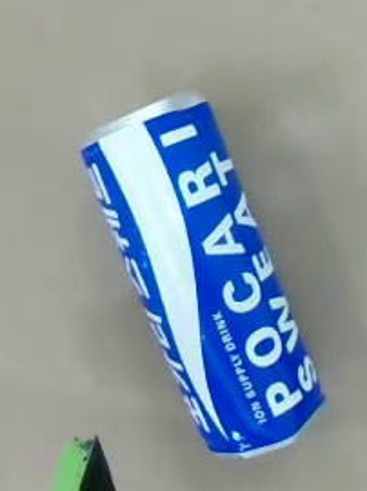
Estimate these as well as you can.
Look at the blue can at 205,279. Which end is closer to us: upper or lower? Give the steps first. Ends: upper 142,107; lower 271,450
Axis, lower to upper (right, down, forward): x=-0.35, y=-0.93, z=-0.13
Result: the upper end
